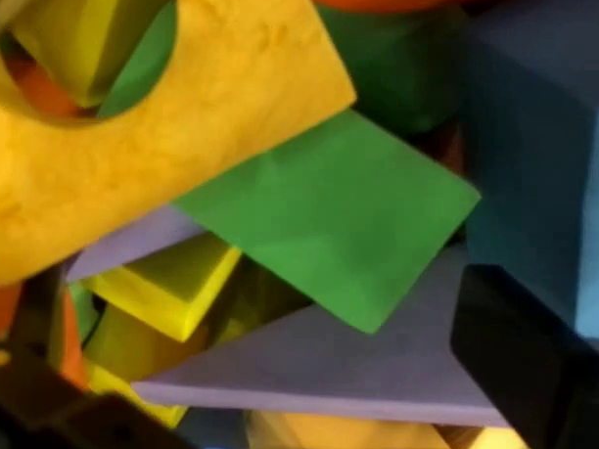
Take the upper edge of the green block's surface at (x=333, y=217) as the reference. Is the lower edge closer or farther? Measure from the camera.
farther
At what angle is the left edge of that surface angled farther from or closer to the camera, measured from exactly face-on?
closer by 6 degrees
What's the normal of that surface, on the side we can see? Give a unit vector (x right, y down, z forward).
[0.06, 0.26, -0.96]
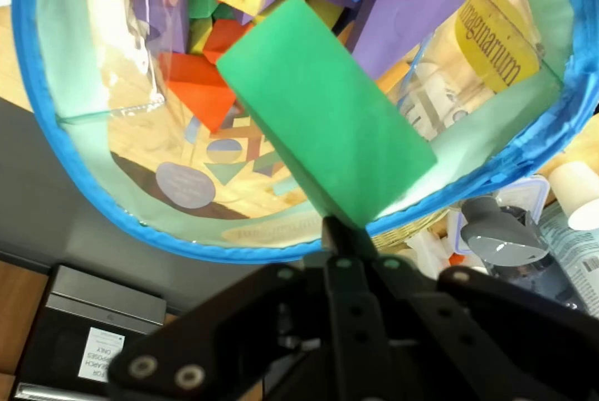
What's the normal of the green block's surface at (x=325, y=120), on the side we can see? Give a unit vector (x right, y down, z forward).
[0.03, 0.04, -1.00]
